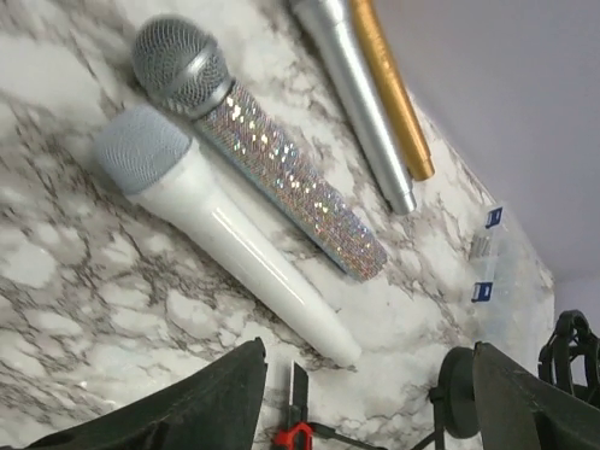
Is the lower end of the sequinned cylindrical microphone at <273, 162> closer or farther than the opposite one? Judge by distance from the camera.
farther
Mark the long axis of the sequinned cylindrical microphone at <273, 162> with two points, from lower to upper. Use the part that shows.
<377, 272> and <143, 26>
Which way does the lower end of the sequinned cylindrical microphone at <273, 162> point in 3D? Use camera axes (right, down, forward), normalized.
x=0.59, y=0.57, z=0.57
